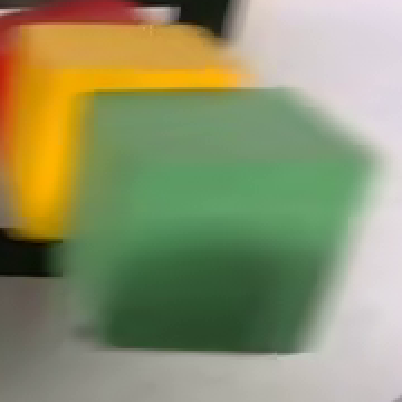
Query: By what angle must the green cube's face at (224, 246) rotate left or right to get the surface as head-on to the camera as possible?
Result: Turn it left by 20 deg
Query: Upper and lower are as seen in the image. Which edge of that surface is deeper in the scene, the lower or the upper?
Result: The lower edge
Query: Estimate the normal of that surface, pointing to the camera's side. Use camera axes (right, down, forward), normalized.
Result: [0.29, 0.40, -0.87]
